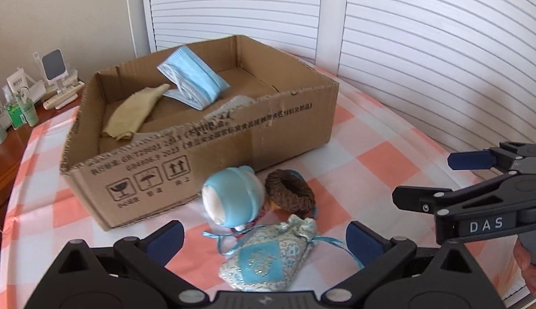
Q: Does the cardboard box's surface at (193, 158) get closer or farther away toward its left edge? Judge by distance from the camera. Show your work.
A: Normal (right, down, forward): [0.50, 0.57, -0.65]
Result: Closer.
